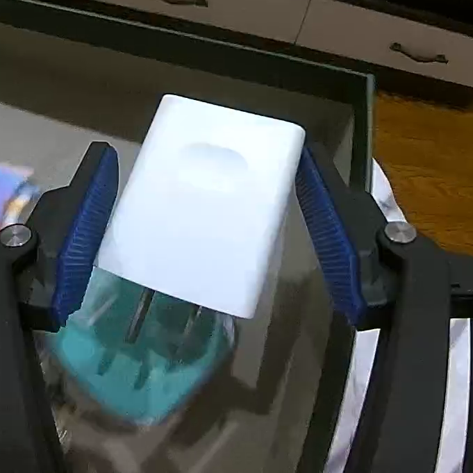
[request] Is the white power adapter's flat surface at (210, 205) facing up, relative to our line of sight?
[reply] yes
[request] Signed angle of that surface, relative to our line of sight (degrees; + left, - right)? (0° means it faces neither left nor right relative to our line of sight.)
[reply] 4
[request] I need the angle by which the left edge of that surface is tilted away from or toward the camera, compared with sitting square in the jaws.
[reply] 5 deg away
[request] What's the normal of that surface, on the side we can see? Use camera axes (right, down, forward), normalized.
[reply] [-0.01, -0.18, -0.98]
